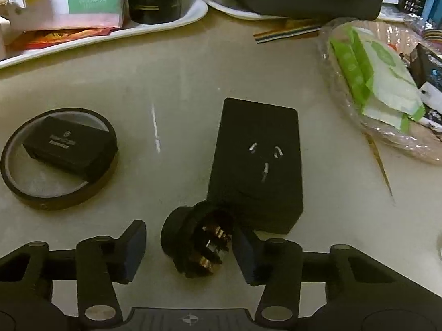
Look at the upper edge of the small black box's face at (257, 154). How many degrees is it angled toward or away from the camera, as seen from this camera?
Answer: 41 deg away
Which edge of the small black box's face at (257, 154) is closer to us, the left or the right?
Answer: left
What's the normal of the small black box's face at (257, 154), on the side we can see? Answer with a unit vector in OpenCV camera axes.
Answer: [0.10, -0.62, -0.78]
